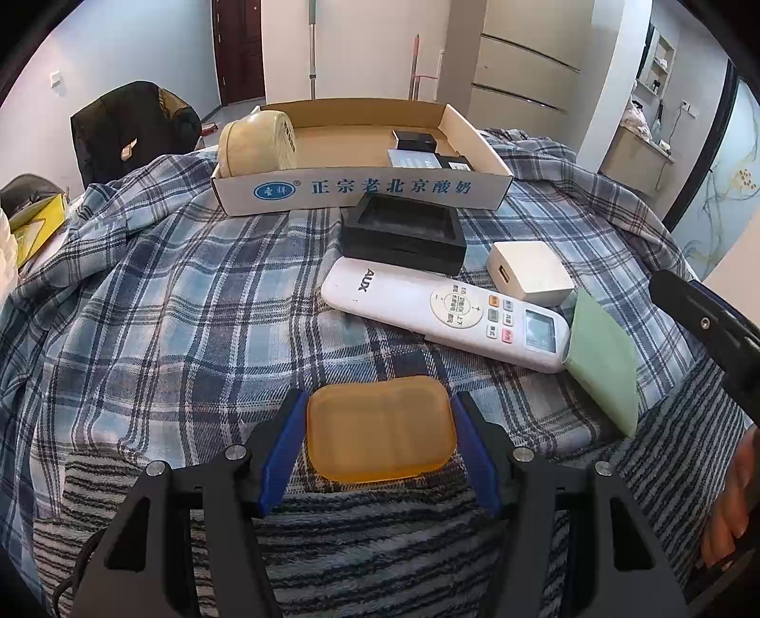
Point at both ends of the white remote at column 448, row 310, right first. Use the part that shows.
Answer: column 568, row 351 and column 325, row 273
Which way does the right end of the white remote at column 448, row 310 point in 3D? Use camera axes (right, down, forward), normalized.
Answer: [0.95, 0.30, -0.14]
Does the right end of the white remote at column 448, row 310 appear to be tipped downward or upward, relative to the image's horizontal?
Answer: downward
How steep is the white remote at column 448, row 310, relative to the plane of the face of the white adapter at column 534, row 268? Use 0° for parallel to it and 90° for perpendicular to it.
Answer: 0°
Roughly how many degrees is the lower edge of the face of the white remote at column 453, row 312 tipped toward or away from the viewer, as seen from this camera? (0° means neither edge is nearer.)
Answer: toward the viewer by 36°
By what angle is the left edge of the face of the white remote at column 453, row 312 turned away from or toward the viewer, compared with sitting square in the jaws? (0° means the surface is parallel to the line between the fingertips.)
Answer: toward the viewer by 3°
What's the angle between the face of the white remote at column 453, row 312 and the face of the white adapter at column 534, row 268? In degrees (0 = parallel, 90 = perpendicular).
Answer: 1°
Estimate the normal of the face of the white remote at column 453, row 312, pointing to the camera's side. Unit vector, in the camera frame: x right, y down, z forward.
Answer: [0.06, -0.58, -0.81]
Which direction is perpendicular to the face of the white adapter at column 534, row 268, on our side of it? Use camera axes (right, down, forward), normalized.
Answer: [0.07, -0.57, -0.82]
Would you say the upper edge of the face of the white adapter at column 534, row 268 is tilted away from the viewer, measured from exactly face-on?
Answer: yep
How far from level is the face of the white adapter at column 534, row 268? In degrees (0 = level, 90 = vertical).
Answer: 1°
